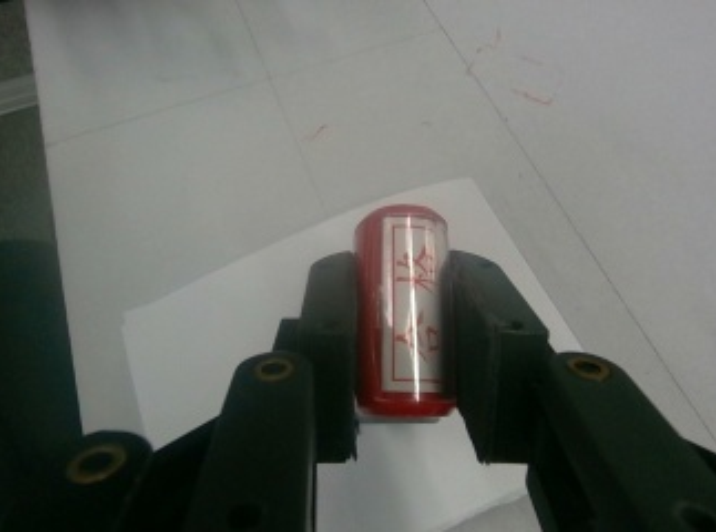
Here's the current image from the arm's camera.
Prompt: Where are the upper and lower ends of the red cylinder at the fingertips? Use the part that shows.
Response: (398, 205) and (406, 417)

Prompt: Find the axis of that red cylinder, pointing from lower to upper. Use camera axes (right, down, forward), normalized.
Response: [0.00, -0.93, 0.36]

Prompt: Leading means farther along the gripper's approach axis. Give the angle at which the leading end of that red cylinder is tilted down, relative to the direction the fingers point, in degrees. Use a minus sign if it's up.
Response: -51

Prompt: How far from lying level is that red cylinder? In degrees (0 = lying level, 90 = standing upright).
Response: 4 degrees.

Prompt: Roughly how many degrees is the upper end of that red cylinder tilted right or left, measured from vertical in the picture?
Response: 2 degrees left.

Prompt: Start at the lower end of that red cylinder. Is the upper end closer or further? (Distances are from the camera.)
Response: Further.

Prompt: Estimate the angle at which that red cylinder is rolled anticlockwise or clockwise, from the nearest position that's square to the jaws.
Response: 0 degrees.

